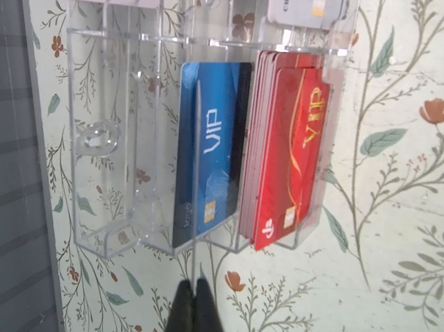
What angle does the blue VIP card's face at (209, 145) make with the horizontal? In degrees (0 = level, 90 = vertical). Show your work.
Normal (right, down, forward): x=0.76, y=0.28, z=-0.59
Up: x=-0.46, y=0.28, z=-0.84
Result: 77 degrees

